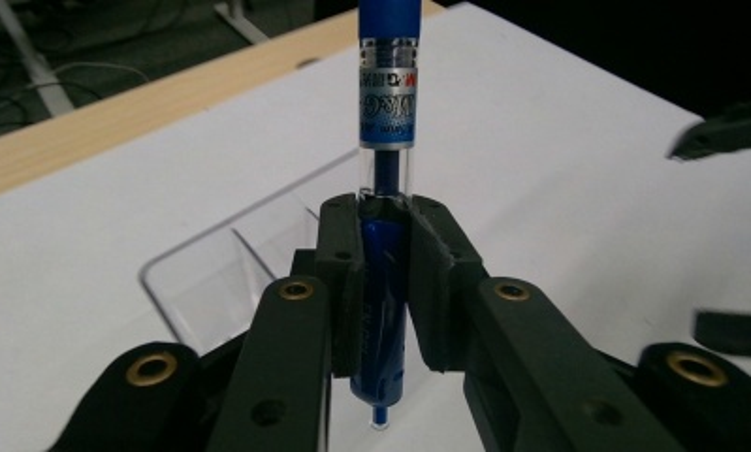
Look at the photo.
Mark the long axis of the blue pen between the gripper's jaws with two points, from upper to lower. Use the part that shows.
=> (391, 0) and (381, 428)
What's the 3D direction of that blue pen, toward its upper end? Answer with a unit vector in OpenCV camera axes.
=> [0.02, -0.99, -0.16]
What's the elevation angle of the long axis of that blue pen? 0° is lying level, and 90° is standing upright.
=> 46°
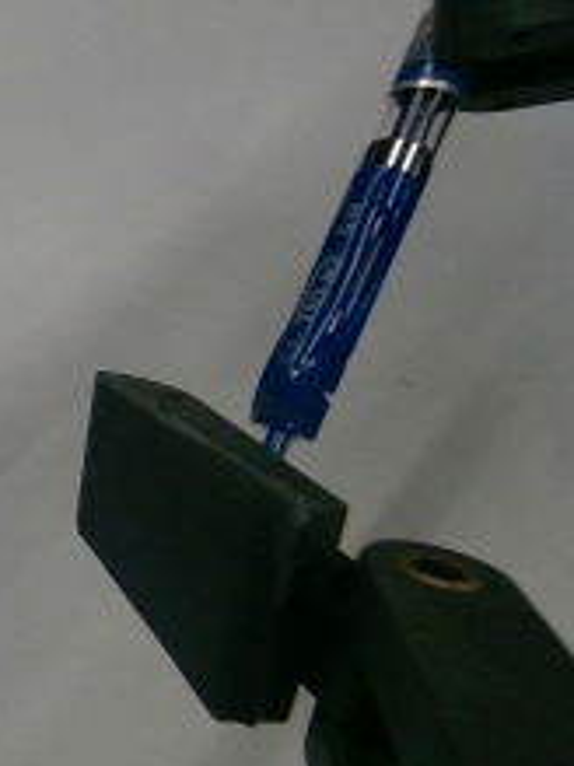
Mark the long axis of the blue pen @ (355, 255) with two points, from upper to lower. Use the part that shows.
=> (459, 17) and (271, 451)
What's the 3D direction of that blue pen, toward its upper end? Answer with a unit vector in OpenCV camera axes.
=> [0.34, -0.93, 0.17]
